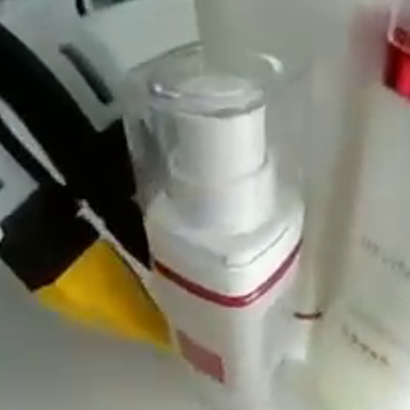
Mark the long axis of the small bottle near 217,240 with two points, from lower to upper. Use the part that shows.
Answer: 242,408 and 194,71
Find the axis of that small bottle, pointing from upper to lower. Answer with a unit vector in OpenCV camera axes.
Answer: [0.13, 0.89, 0.44]
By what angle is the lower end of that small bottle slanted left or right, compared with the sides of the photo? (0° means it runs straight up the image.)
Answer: right by 8 degrees
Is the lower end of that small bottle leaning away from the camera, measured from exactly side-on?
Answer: yep
